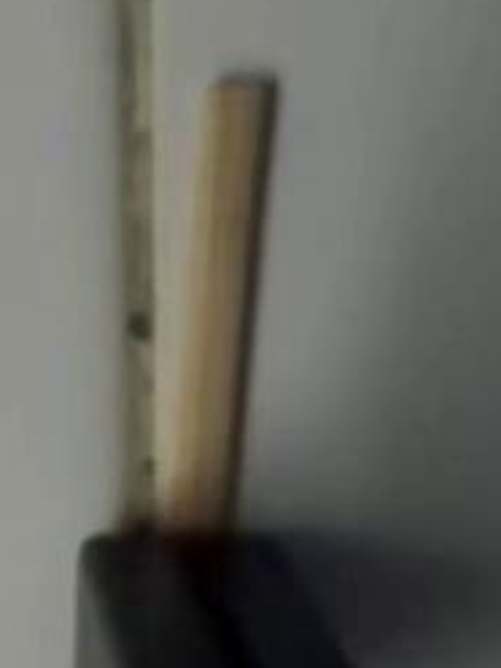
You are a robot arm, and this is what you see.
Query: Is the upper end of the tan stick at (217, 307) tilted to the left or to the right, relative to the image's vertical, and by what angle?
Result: Right by 6°.
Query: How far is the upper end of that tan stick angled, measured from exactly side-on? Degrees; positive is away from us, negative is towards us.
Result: -18
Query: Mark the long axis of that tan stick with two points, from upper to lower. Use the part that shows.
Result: (242, 75) and (192, 535)
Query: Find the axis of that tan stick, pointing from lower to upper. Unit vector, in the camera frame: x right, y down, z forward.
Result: [0.10, -0.94, -0.32]
